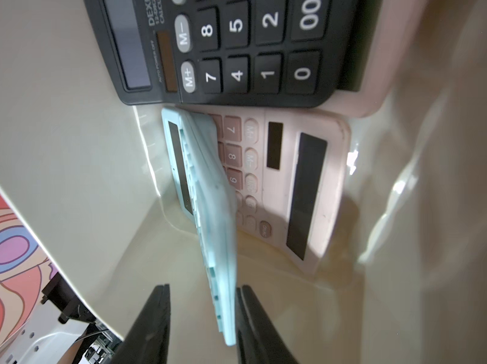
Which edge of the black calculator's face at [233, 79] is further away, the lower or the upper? lower
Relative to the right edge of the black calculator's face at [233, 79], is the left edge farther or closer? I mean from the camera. farther
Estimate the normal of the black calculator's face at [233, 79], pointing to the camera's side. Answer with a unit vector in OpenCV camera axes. (-0.34, 0.52, -0.78)
